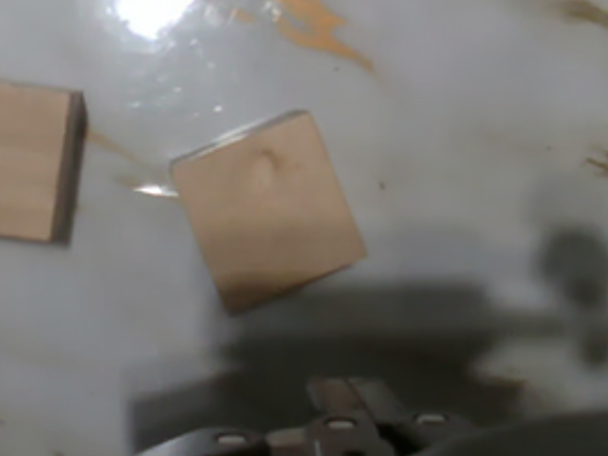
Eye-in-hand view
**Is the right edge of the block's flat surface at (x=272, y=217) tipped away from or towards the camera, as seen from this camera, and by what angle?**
Away by 4 degrees

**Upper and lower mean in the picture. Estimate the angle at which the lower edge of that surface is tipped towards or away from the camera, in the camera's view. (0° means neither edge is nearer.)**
Away by 4 degrees

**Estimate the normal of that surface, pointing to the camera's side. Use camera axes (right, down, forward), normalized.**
x=0.10, y=0.08, z=-0.99

